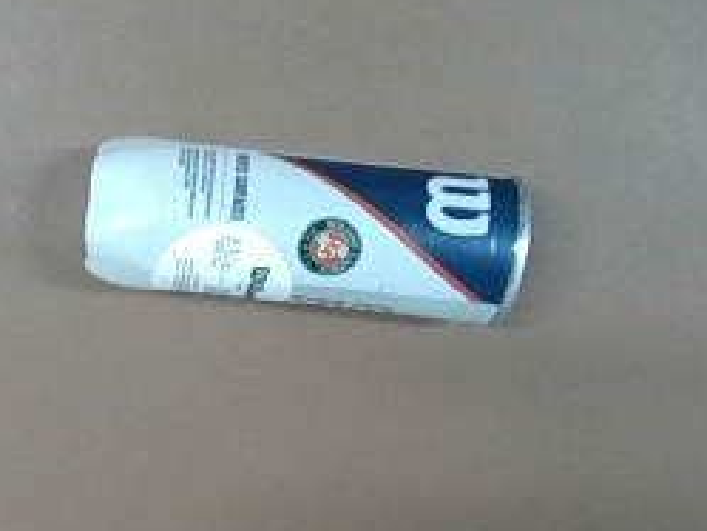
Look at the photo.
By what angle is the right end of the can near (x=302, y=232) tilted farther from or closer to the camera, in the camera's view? farther by 5°
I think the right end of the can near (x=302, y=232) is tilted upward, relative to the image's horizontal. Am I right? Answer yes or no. no
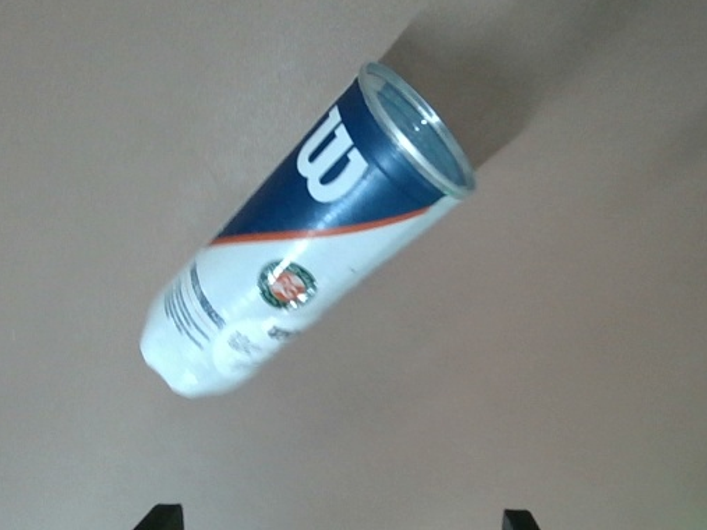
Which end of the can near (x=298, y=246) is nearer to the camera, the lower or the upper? upper
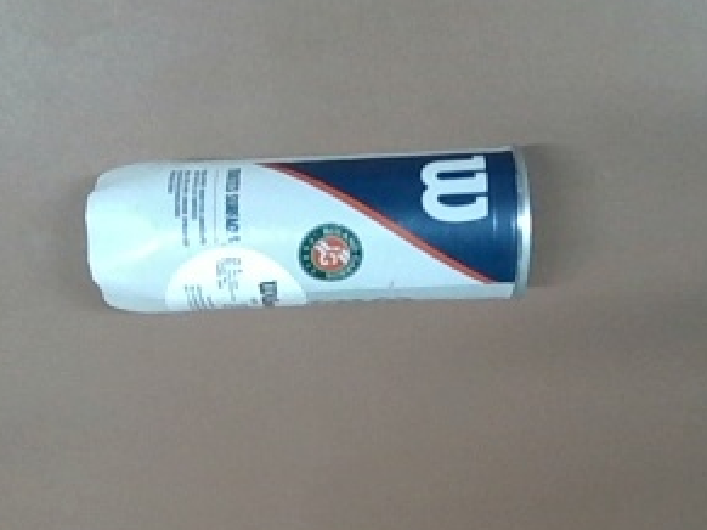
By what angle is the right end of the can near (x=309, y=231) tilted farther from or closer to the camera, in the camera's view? closer by 5°
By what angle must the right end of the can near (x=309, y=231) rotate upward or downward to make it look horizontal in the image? turn it down by 3°
